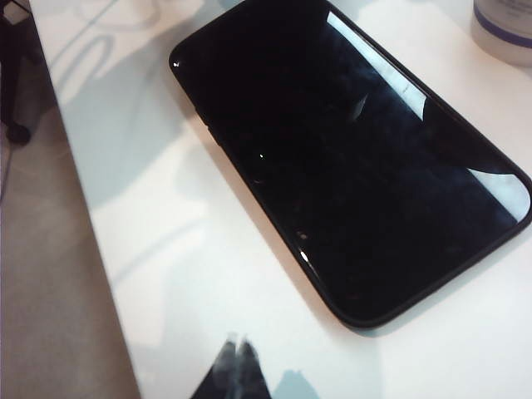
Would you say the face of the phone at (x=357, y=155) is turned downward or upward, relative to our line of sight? Upward
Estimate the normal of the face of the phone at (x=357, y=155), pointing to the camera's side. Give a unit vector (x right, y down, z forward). (-0.21, -0.41, -0.89)
